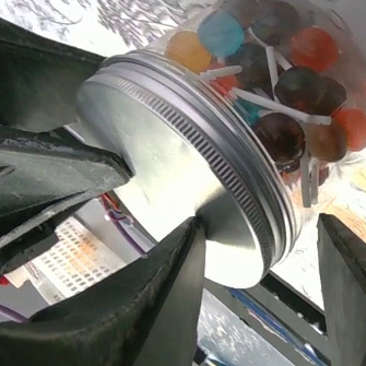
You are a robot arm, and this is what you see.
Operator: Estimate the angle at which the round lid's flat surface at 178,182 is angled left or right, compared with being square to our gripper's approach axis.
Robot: 38° left
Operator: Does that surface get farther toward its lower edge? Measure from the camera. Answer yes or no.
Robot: yes
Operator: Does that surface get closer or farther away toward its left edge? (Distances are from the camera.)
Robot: farther away
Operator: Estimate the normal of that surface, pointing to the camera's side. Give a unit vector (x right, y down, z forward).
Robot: x=-0.70, y=0.58, z=-0.41
